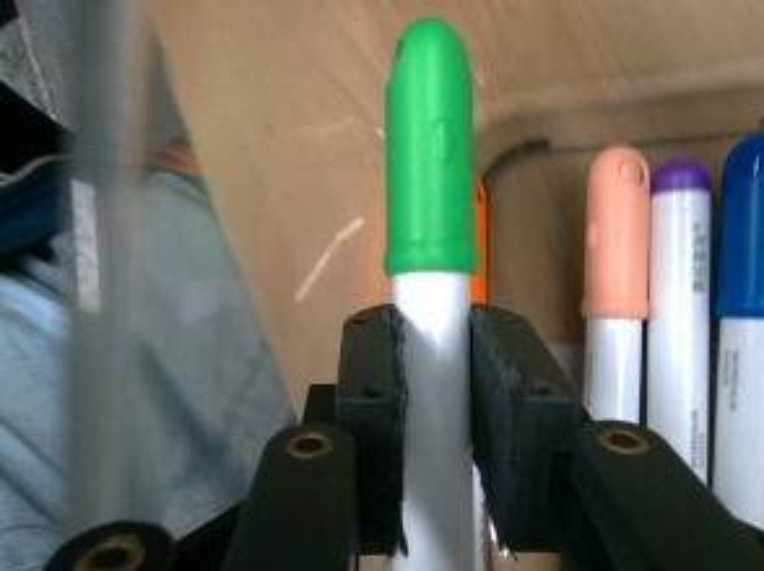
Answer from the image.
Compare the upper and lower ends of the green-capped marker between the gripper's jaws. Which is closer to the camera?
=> the lower end
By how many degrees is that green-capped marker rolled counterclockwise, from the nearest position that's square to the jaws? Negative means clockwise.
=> 1
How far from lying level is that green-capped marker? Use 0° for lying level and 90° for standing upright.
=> 1°
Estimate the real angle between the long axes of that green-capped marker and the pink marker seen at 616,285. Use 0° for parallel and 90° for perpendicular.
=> 4°
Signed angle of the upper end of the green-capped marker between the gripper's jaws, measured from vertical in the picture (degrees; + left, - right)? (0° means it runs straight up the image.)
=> 1
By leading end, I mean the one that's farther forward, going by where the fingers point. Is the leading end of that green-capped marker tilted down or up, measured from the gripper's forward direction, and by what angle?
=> up by 69°
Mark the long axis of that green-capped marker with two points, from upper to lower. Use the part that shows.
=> 430,19 and 433,273
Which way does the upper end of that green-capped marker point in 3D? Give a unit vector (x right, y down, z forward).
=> [-0.01, -0.99, 0.11]
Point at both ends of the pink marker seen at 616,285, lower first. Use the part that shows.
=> 610,420 and 621,146
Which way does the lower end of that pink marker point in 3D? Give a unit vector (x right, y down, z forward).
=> [-0.04, 1.00, -0.05]
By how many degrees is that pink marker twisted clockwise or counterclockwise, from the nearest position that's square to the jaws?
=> clockwise by 2°
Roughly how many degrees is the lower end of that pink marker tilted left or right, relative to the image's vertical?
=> left by 2°
